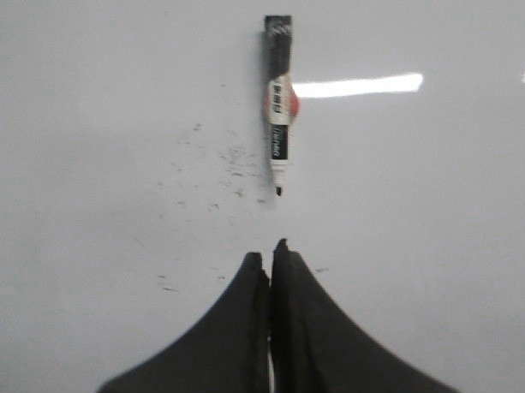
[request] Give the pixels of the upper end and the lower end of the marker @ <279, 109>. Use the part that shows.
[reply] <279, 15> and <278, 195>
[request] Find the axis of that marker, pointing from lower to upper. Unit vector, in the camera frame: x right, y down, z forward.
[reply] x=-0.01, y=-0.98, z=-0.21
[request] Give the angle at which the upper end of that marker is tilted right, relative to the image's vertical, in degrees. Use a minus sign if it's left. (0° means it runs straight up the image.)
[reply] 0
